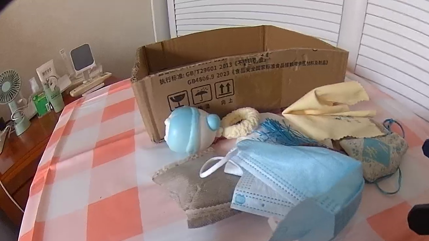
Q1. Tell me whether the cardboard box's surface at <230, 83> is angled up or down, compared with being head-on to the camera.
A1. down

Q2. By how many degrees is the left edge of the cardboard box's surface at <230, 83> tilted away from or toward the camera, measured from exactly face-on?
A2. 21° toward

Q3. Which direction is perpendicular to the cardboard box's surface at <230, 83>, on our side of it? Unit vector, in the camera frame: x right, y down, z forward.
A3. x=0.29, y=0.46, z=-0.84

